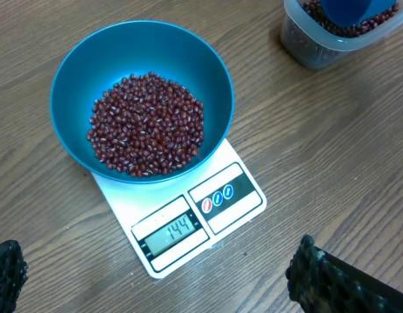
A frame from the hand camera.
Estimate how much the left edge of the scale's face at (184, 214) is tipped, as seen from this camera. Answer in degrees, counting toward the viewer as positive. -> 8
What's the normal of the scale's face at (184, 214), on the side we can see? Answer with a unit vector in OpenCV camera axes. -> x=0.19, y=-0.24, z=-0.95
